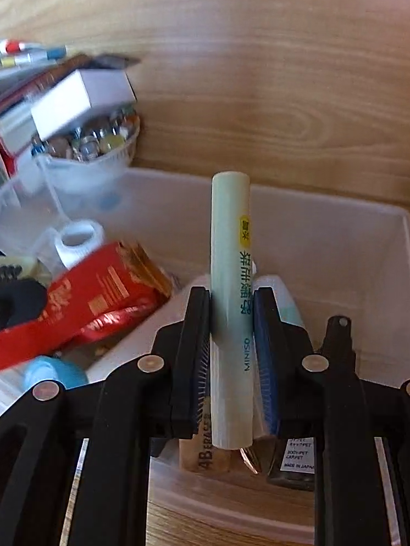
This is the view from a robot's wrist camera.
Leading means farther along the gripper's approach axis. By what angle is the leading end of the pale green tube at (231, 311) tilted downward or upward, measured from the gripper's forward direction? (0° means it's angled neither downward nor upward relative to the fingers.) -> 59 deg up
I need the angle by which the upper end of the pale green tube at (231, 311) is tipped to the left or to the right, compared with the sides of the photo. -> 0 deg
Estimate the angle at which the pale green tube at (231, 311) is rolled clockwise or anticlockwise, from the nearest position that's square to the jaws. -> 0 deg
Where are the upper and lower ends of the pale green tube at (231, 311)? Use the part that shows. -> (231, 171) and (232, 449)
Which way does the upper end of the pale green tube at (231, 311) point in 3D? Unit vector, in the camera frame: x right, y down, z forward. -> x=0.01, y=-0.99, z=0.11
